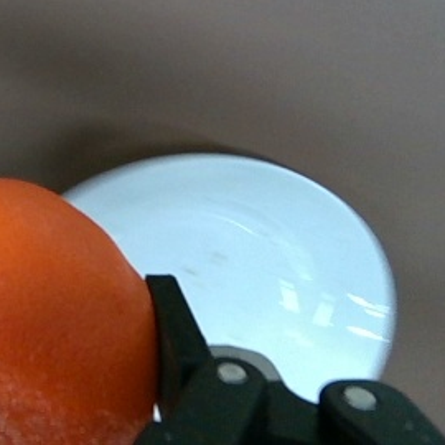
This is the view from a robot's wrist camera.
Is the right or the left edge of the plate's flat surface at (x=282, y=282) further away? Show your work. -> Normal (right, down, forward): [0.19, 0.57, -0.80]
Result: right
